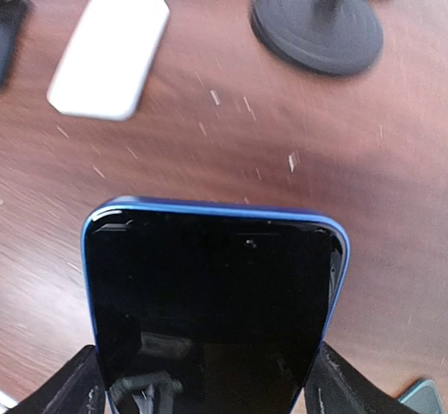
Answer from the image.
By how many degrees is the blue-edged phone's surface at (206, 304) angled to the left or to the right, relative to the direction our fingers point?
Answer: 0 deg
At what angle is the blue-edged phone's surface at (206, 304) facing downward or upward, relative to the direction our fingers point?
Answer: 11 deg upward
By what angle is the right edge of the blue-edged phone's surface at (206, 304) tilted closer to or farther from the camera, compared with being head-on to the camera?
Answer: 1 deg farther from the camera
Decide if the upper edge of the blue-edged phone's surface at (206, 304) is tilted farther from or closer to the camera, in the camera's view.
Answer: closer to the camera
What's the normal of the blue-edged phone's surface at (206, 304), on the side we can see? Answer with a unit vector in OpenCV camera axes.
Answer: [0.07, 0.22, -0.97]
